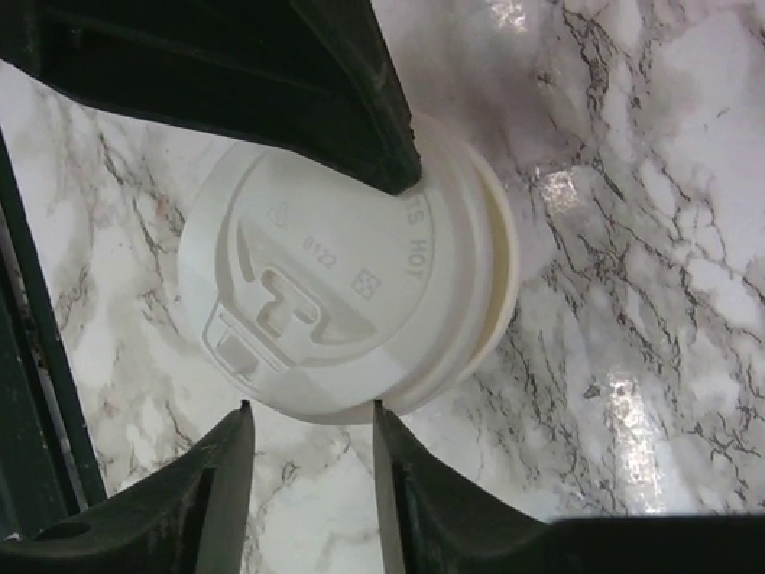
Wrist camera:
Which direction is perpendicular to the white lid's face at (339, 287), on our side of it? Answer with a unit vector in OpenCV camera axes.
(-0.21, -0.03, -0.98)
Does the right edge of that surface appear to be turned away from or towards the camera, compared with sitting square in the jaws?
towards the camera
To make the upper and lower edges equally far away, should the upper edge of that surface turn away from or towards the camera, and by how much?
turn it 2 degrees towards the camera
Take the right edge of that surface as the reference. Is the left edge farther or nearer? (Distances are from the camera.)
farther
